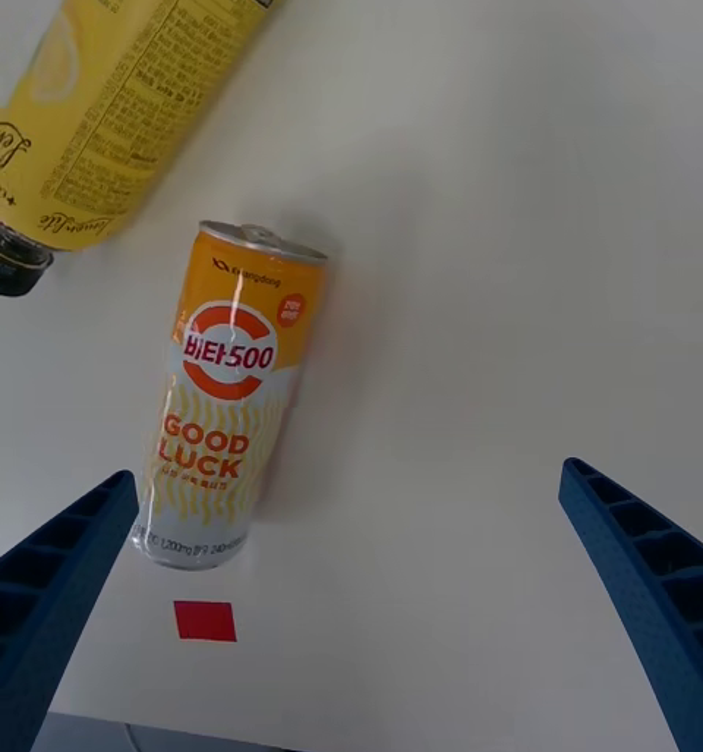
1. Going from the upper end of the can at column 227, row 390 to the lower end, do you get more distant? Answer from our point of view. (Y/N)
Y
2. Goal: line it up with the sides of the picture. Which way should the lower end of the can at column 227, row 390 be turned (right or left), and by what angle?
turn it right by 14 degrees
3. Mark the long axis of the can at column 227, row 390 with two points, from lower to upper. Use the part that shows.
column 184, row 568 and column 267, row 228
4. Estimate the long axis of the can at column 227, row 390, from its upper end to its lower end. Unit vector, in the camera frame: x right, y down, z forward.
[-0.27, 0.93, 0.27]
